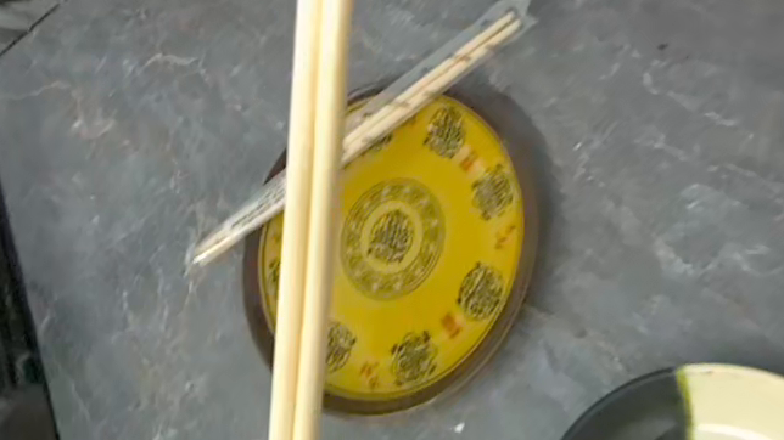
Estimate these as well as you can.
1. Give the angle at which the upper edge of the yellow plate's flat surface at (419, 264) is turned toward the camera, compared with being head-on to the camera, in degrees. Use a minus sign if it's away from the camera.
-19
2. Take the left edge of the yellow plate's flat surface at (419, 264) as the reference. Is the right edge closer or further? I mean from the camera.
closer
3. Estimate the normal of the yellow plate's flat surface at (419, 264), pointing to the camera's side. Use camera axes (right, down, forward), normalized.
[-0.42, -0.33, -0.84]
